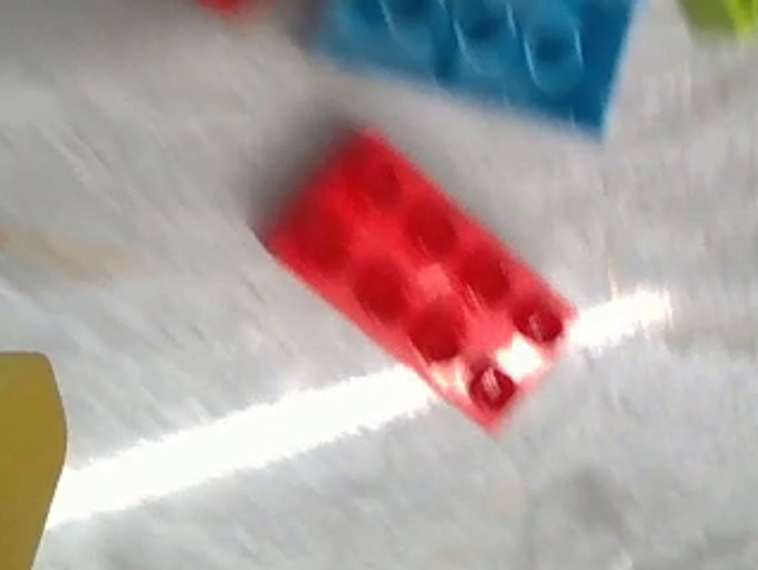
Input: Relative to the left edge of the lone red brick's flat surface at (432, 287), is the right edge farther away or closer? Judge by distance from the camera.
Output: farther away
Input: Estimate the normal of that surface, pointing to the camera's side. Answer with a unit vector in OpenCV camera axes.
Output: x=0.27, y=0.24, z=-0.93
